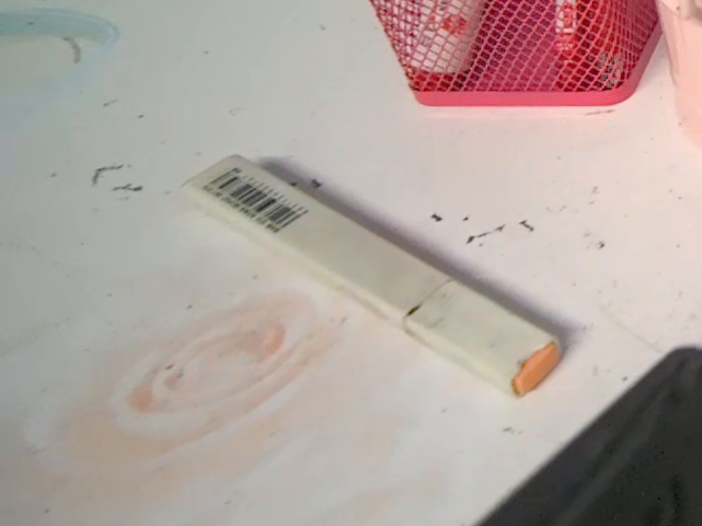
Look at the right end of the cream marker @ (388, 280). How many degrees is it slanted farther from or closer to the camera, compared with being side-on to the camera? Closer by 45°.
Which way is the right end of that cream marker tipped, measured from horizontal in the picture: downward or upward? Down.
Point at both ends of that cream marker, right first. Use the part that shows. (548, 375) and (201, 170)
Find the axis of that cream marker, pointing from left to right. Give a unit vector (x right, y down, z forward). [0.55, 0.44, -0.71]
